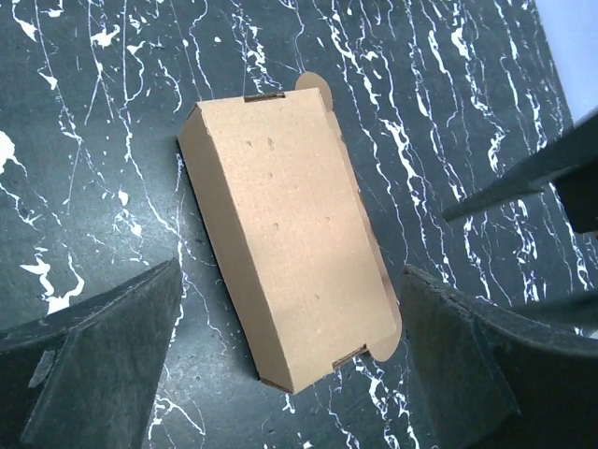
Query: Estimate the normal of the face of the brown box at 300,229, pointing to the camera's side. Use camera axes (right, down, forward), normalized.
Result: [0.50, -0.16, -0.85]
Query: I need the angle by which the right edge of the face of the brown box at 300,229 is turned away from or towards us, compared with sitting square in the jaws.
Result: 29 degrees away
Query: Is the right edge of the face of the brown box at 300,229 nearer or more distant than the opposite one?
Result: more distant
